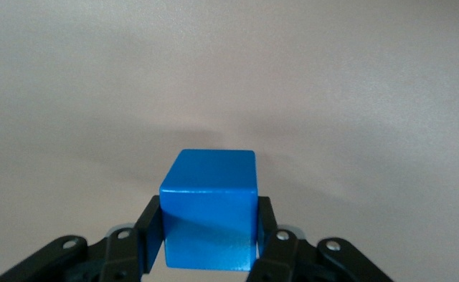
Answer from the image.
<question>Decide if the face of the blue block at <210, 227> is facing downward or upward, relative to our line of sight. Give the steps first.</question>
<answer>Normal (right, down, forward): x=-0.02, y=0.31, z=-0.95
Result: Down.</answer>
